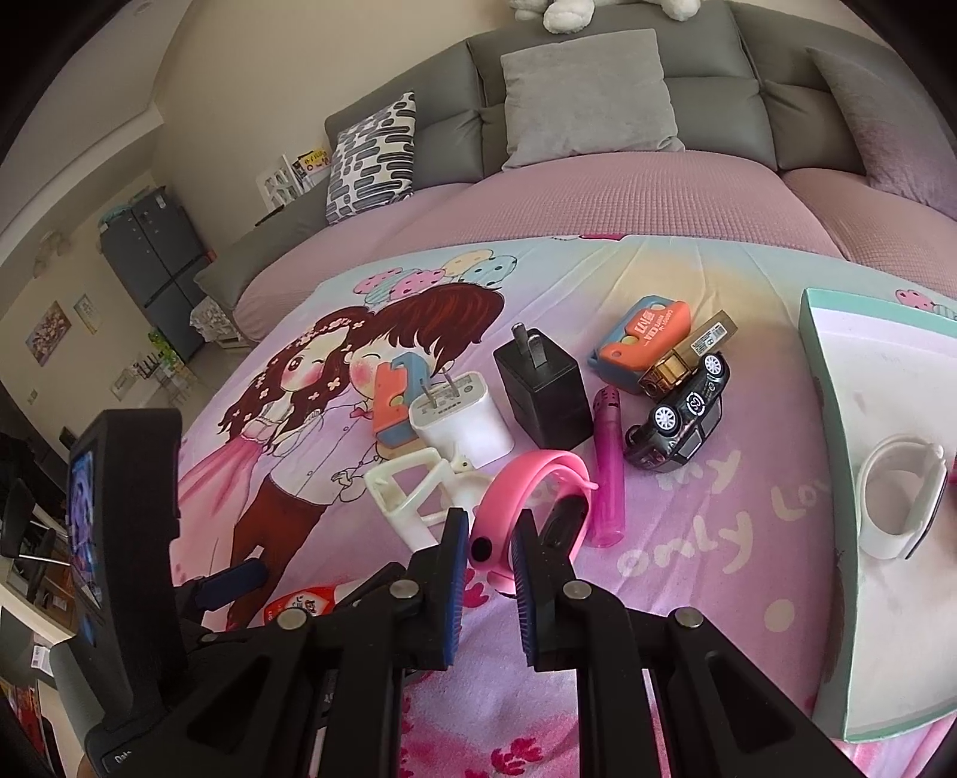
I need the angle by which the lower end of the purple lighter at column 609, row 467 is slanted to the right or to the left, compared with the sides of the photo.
Right by 1 degree

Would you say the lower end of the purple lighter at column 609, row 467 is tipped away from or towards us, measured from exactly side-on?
Towards

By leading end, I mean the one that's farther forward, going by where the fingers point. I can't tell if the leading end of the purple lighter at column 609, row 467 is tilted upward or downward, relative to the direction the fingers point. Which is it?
Up

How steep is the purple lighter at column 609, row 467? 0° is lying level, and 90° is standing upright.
1 degree

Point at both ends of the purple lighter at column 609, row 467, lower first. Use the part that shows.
column 608, row 547 and column 605, row 386

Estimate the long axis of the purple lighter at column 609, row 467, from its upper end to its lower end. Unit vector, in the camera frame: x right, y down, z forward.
[-0.17, 0.74, -0.65]

